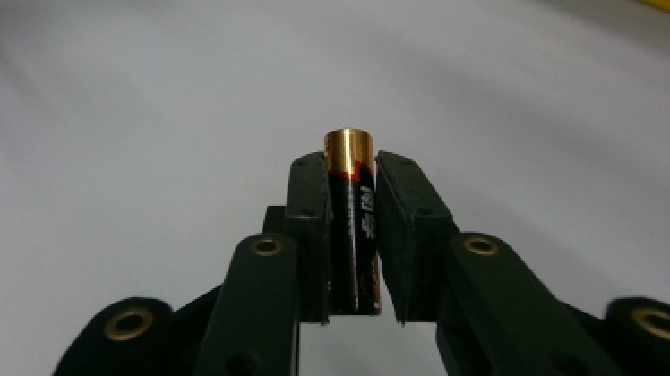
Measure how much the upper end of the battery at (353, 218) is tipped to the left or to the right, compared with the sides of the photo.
left by 3°

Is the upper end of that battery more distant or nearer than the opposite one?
more distant

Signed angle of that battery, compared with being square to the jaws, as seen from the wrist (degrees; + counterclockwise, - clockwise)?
1

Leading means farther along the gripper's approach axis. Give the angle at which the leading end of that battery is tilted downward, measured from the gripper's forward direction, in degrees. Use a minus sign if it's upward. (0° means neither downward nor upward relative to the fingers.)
-47

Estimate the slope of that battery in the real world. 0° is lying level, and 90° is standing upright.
6°

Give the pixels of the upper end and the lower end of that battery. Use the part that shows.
(348, 129) and (357, 314)

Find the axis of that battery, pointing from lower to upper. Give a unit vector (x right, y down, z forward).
(-0.03, -0.93, 0.35)

